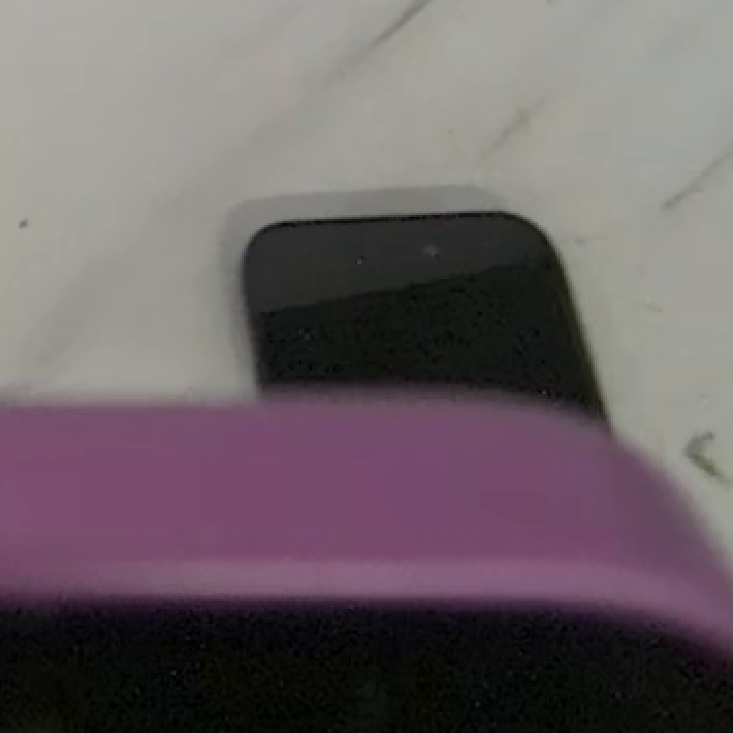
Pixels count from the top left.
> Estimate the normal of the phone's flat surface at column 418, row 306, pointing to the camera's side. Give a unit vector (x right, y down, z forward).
(0.21, -0.23, -0.95)
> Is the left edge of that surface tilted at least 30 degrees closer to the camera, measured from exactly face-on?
No.
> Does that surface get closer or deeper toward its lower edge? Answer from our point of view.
Closer.
